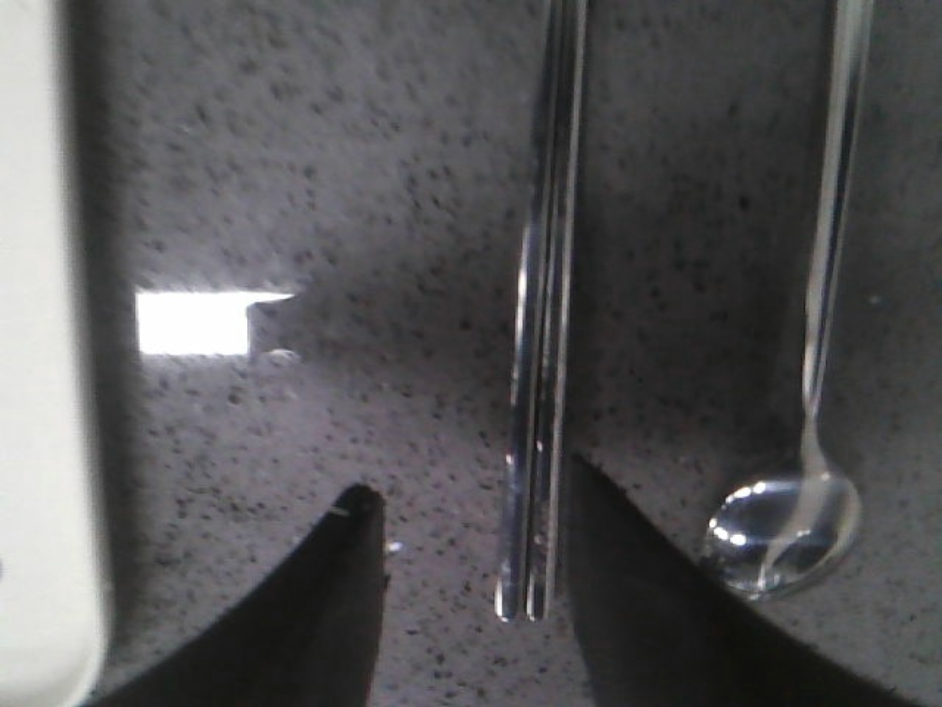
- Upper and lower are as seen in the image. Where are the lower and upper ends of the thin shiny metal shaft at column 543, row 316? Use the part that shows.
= column 523, row 621 and column 565, row 0
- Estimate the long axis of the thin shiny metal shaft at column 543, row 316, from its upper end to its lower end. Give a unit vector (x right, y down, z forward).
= [-0.04, 0.96, 0.27]
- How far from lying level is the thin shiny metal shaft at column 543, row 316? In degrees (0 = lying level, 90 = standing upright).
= 0°
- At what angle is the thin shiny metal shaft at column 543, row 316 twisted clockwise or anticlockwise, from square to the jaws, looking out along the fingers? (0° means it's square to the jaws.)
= clockwise by 4°
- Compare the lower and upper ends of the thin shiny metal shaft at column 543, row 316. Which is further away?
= lower
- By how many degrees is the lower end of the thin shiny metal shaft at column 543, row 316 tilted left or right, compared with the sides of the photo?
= left by 4°
